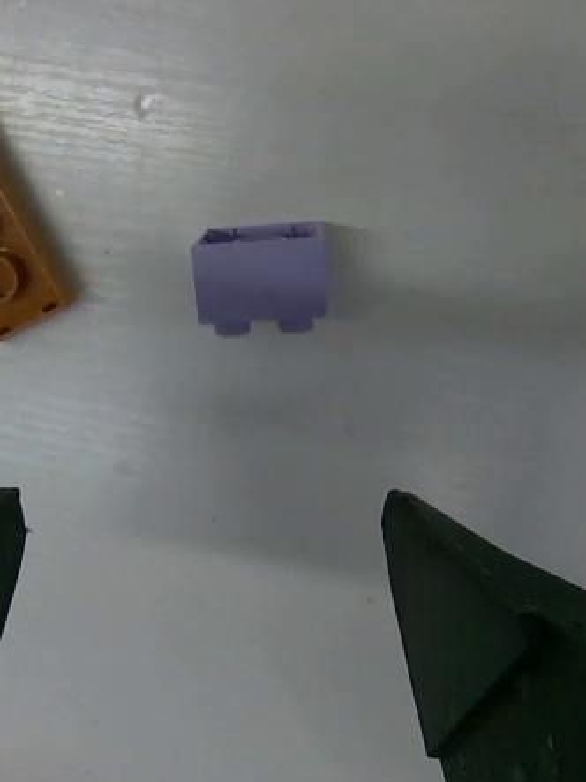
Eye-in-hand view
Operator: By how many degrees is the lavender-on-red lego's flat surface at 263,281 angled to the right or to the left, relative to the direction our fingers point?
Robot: 5° left
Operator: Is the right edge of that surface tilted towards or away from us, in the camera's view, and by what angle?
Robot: 2° towards
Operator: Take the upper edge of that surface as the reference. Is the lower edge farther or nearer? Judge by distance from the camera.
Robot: Farther
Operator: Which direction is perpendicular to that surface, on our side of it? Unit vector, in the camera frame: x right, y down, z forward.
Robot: [0.01, 0.32, -0.95]
